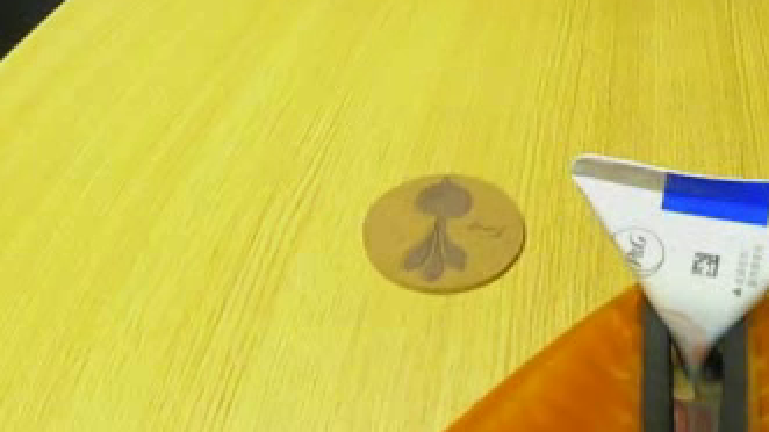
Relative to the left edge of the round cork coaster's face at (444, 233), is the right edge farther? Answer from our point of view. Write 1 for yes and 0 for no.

0

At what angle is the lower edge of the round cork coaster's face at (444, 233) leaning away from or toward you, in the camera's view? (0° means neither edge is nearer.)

Toward me by 36 deg.

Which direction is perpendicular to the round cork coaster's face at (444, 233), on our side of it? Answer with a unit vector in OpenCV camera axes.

(-0.17, -0.61, -0.78)

